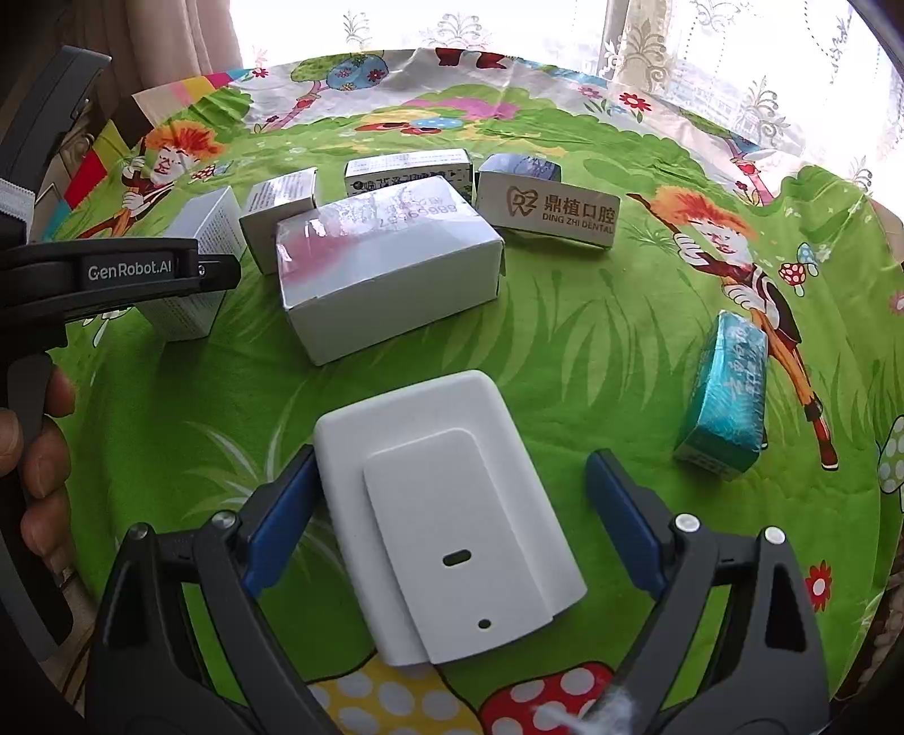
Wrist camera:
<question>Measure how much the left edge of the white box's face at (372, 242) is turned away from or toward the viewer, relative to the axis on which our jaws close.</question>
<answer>Away by 1 deg.</answer>
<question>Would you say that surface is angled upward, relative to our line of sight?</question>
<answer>Yes.</answer>
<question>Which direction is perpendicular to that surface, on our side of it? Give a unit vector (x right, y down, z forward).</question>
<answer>[-0.02, -0.52, -0.85]</answer>
